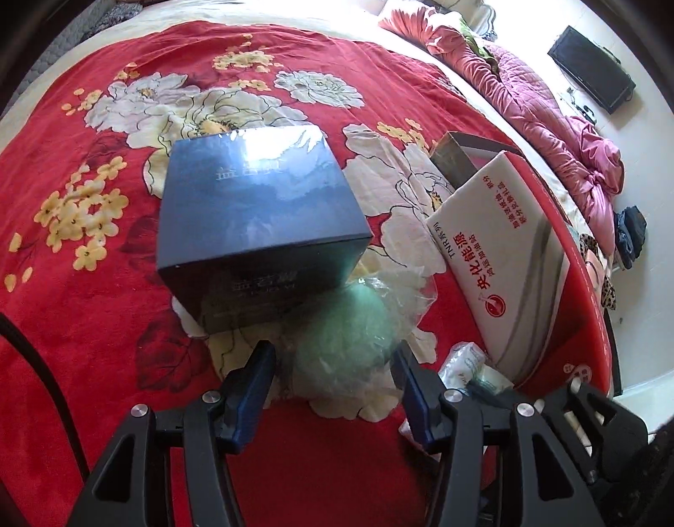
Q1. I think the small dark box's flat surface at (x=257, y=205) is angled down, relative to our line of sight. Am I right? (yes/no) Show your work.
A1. Normal (right, down, forward): (0.24, -0.47, -0.85)
Result: no

